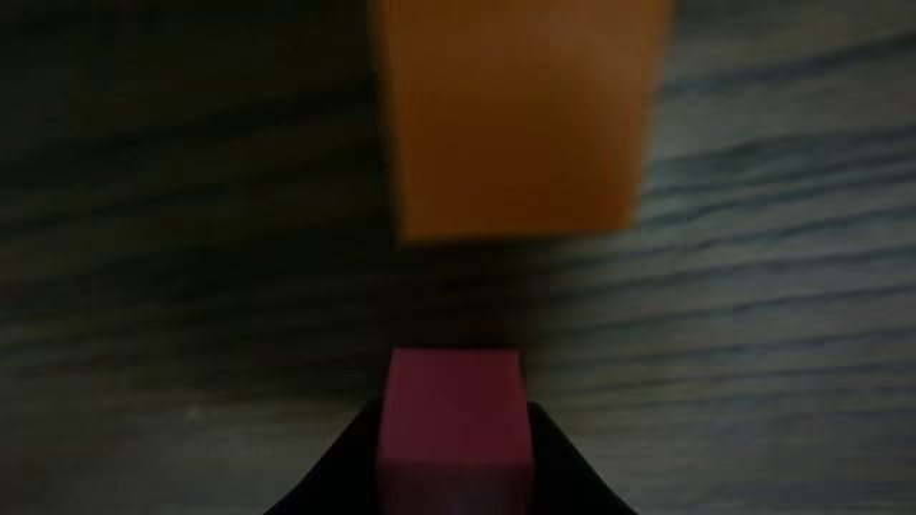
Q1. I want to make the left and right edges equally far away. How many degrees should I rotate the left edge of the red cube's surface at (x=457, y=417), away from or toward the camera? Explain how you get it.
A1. Normal (right, down, forward): x=0.01, y=-0.83, z=-0.55
Result: Turn it 1° away from the camera.

